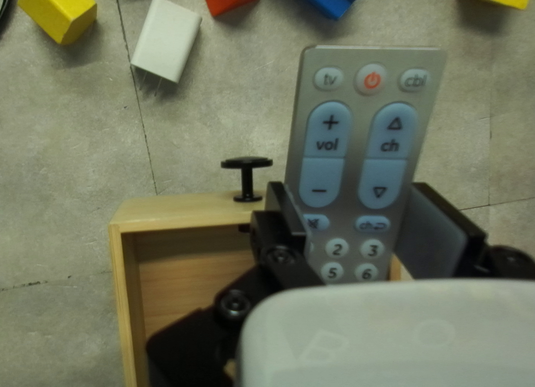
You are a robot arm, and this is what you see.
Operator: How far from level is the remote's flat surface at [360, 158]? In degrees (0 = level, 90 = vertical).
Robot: 13 degrees
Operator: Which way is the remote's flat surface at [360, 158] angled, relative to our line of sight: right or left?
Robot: Right
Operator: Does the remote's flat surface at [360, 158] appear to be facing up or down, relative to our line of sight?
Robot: Down
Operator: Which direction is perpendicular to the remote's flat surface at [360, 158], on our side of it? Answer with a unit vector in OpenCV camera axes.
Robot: x=0.13, y=0.42, z=-0.90
